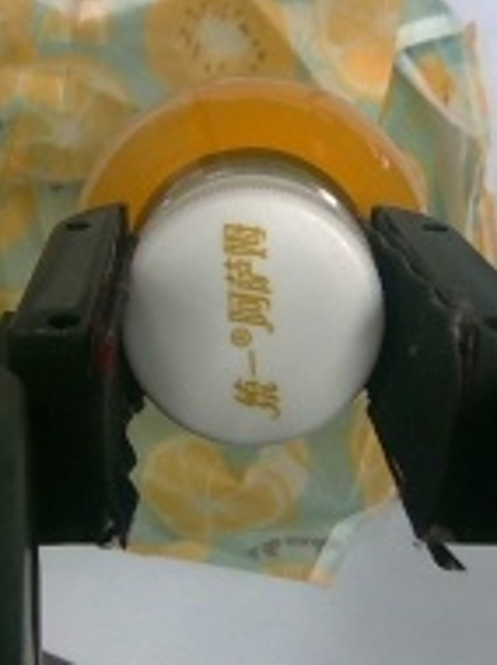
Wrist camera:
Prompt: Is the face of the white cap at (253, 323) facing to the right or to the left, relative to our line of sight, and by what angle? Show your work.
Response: Normal (right, down, forward): [0.01, 0.29, -0.96]
Result: right by 1 degree

